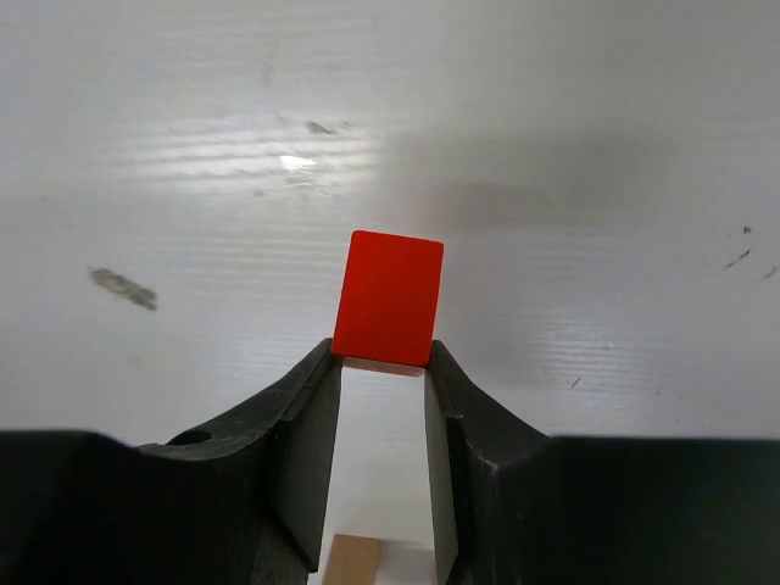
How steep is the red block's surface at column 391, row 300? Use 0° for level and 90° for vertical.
26°

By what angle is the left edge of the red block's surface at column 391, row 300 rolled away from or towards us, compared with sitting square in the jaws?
3° away

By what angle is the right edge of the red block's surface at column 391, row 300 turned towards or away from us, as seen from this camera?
5° towards

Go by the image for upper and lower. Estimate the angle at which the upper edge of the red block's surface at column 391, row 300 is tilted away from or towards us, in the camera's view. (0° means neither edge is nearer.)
5° away

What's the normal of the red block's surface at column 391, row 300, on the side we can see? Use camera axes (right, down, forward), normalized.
x=-0.09, y=-0.10, z=-0.99

